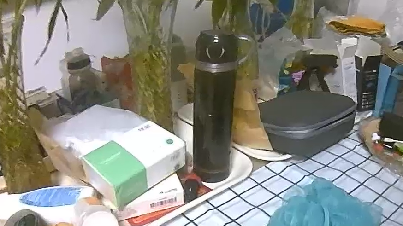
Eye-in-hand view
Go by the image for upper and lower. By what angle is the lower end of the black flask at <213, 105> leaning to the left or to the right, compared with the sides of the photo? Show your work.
Ends: lower <210, 182>; upper <219, 29>
Result: Left by 3°.
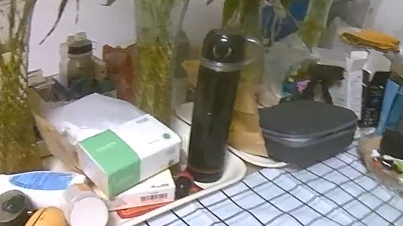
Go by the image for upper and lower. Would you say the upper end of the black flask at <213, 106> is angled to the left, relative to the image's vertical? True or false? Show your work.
Ends: upper <227, 30>; lower <203, 182>
Result: False.
